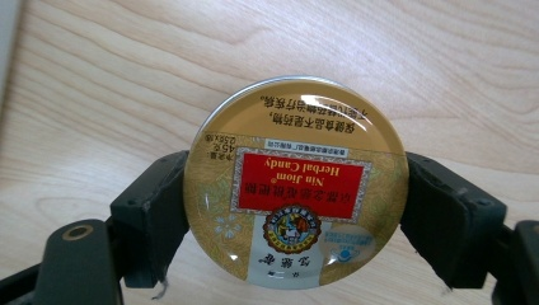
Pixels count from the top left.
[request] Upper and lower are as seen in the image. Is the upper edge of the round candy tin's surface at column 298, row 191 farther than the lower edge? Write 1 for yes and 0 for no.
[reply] 0
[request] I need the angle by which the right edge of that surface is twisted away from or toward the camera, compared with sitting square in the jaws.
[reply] 1° away
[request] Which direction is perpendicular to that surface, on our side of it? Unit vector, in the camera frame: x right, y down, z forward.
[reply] x=0.02, y=0.25, z=-0.97
